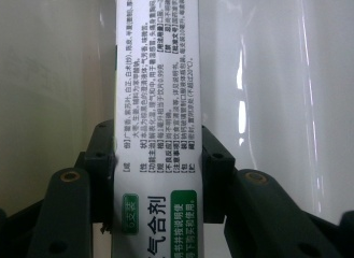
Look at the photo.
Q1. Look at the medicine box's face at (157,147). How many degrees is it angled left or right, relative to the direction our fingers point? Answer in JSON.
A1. {"direction": "left", "degrees": 5}

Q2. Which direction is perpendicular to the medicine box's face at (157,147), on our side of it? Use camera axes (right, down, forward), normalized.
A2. (0.15, -0.15, -0.98)

